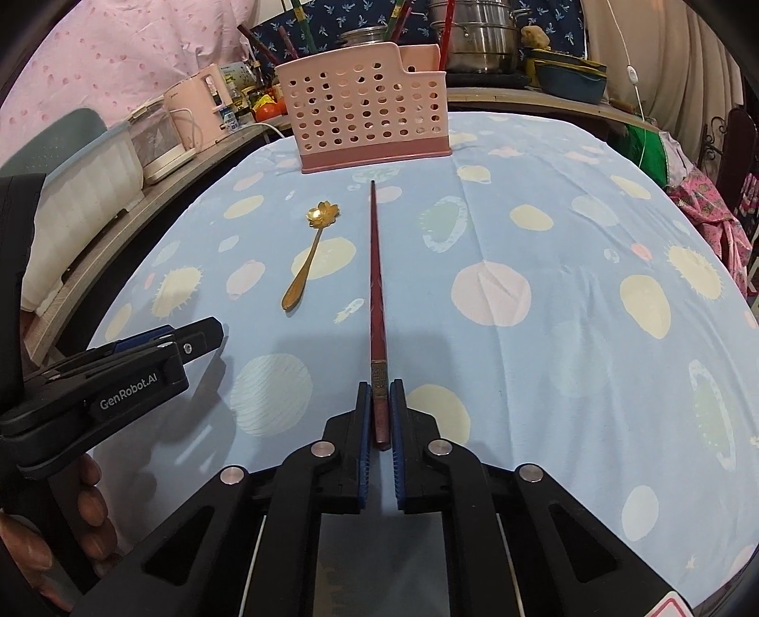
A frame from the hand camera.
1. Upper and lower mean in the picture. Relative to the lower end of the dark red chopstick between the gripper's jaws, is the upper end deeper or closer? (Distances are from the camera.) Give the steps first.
Ends: upper (372, 181); lower (382, 450)
Axis, lower to upper (right, down, forward): (-0.03, -0.73, 0.68)
Result: deeper
